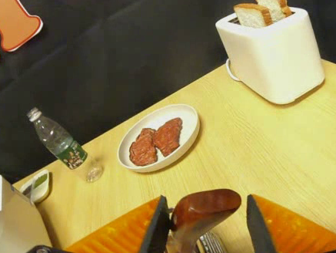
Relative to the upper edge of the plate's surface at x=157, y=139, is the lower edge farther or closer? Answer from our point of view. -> closer
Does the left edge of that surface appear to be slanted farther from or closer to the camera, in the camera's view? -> farther
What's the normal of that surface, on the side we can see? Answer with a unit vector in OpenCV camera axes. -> x=-0.49, y=-0.67, z=-0.56
